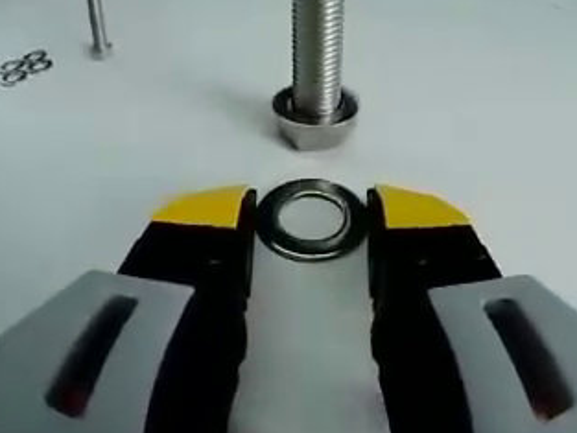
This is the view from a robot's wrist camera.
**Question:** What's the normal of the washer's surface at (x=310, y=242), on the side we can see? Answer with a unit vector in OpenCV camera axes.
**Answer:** (0.01, -0.61, -0.79)

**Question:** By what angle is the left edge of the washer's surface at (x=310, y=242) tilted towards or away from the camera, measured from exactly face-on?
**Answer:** Towards by 3°

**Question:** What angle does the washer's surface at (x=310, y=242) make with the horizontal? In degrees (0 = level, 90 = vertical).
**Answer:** 4°

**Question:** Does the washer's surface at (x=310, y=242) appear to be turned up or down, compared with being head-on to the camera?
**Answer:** Up

